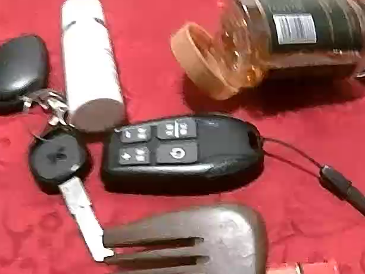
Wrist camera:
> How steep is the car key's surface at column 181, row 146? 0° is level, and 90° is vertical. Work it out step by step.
Normal (right, down, forward): [-0.07, -0.61, -0.79]
Up: [-0.08, -0.62, -0.78]
Result: 1°
